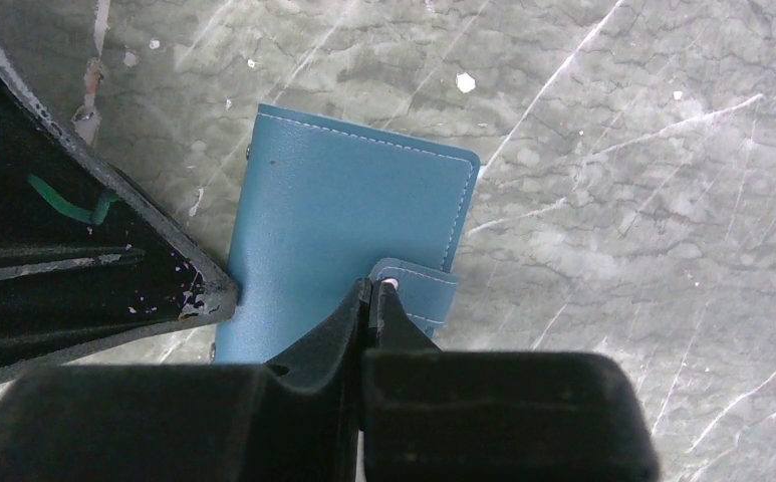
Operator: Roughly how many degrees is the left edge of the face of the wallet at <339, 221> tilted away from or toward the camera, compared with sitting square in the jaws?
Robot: 9 degrees toward
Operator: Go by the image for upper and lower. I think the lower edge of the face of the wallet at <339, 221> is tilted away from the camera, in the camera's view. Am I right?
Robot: Yes
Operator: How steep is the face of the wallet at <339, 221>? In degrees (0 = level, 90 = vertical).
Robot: 6 degrees
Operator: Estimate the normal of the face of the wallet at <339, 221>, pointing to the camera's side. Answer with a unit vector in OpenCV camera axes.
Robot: x=0.14, y=0.26, z=-0.96
